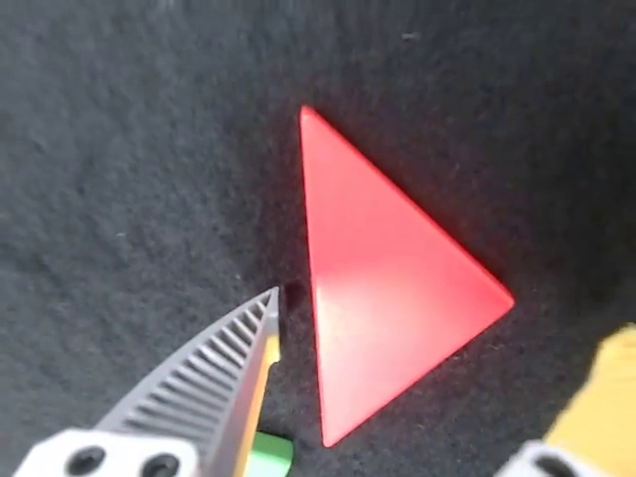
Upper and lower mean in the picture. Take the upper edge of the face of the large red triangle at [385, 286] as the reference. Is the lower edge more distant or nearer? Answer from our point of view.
more distant

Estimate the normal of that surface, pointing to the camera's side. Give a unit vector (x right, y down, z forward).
x=-0.04, y=0.39, z=-0.92

